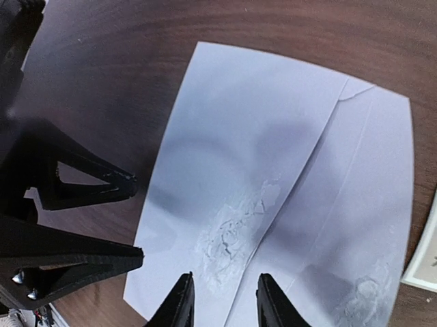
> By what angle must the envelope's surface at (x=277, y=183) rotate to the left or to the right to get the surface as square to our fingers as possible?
turn it right by 28°
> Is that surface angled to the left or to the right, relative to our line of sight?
left
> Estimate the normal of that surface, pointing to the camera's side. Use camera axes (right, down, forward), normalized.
[-0.45, -0.02, -0.89]
